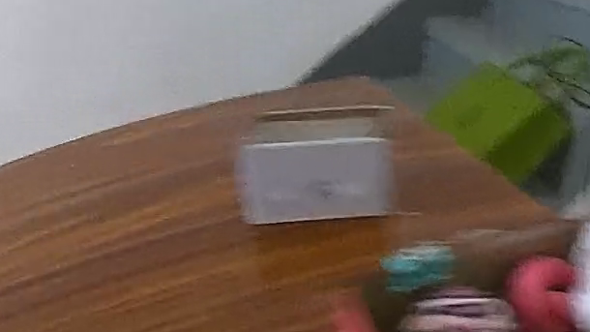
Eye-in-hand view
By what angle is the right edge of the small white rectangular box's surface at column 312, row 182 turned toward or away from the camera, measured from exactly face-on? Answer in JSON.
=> {"direction": "toward", "degrees": 5}
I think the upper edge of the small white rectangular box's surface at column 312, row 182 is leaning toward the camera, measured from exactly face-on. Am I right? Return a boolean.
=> True
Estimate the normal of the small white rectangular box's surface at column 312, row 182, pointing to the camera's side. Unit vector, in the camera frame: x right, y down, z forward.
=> [-0.12, 0.36, -0.93]
